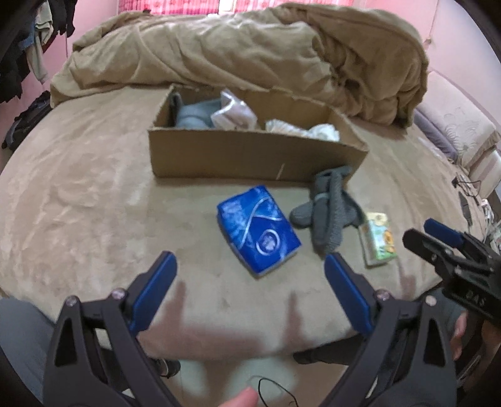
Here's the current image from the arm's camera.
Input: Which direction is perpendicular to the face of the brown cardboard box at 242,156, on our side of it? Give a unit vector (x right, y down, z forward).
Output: [0.11, 0.85, -0.52]
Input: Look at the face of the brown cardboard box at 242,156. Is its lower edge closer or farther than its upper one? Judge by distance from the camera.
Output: Farther.
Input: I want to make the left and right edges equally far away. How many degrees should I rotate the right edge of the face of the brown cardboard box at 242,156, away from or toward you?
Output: Turn it 7 deg toward me.
